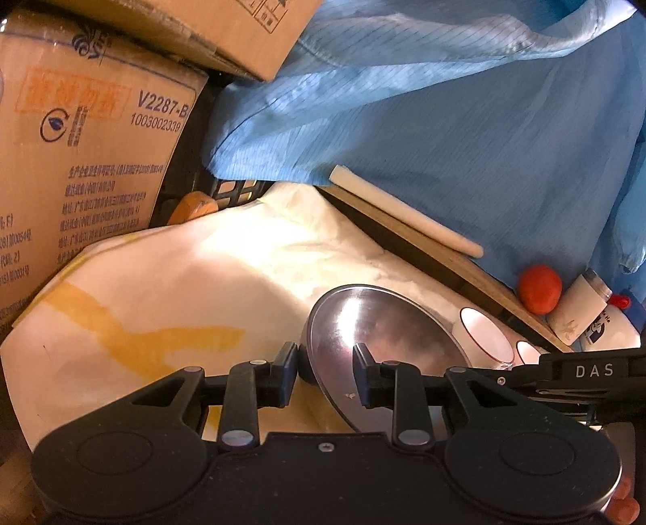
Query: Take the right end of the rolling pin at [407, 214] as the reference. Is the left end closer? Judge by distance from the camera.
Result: yes
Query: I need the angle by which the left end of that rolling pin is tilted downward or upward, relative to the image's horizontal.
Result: upward by 29°
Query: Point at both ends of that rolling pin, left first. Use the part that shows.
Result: [330, 175] and [481, 257]
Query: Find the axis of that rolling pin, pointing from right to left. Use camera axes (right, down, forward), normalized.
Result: (-0.90, -0.41, -0.11)
